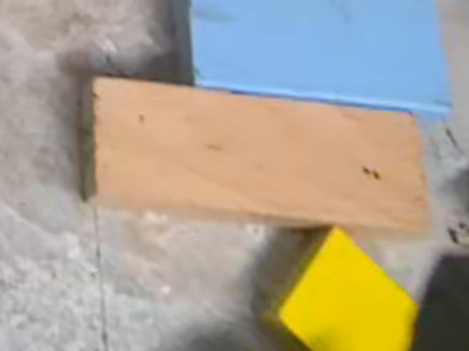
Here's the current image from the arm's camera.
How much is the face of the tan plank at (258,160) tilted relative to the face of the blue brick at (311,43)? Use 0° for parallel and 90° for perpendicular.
1 degree
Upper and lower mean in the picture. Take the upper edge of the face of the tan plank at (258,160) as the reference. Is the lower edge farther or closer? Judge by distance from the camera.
closer
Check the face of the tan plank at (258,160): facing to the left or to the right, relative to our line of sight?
right
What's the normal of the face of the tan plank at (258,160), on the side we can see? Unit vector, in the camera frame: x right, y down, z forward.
(0.30, -0.15, -0.94)
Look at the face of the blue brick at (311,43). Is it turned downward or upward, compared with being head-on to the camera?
up
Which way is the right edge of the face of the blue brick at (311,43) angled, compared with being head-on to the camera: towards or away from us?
away
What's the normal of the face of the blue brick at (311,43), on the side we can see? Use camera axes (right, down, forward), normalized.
(0.30, -0.17, -0.94)
